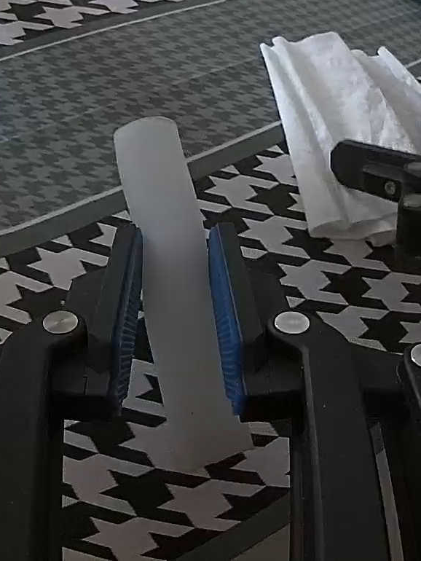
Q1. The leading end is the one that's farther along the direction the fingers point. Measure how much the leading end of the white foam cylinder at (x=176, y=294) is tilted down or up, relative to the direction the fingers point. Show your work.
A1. Ends: upper (x=148, y=118); lower (x=207, y=467)
Axis, lower to upper (right, down, forward): x=-0.19, y=-0.96, z=0.22
Fingers: x=-0.09, y=-0.58, z=0.81
Result: Up by 41 deg.

